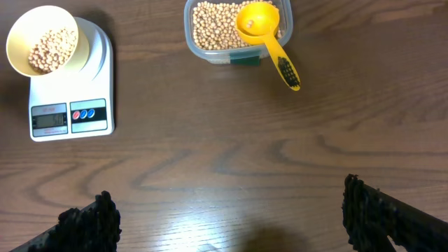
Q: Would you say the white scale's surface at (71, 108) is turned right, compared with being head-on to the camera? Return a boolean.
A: false
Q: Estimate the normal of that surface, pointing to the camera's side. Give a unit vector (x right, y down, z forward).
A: x=-0.07, y=-0.05, z=-1.00
